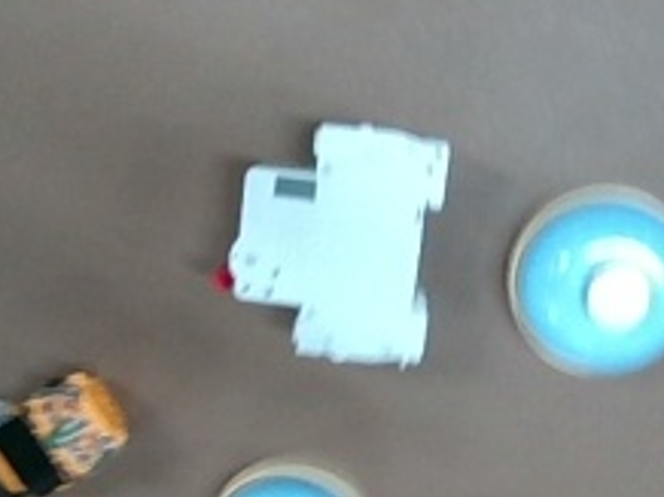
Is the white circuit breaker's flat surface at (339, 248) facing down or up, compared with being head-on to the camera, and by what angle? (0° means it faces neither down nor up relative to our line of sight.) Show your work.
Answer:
Normal (right, down, forward): x=-0.05, y=0.14, z=-0.99
Result: 8 degrees down
